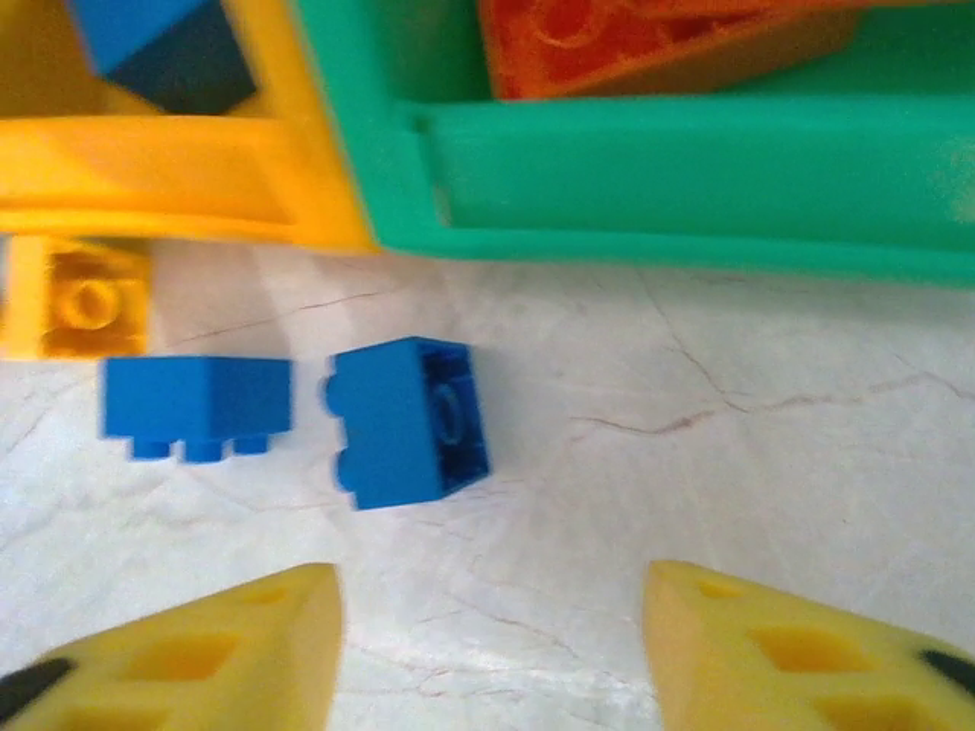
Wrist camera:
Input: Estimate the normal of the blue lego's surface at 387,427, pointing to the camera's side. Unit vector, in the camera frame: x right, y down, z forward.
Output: x=-0.24, y=0.01, z=-0.97
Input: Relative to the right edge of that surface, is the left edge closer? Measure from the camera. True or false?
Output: false
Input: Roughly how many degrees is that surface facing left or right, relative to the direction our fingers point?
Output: left by 15°
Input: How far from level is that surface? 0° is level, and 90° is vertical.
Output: 4°
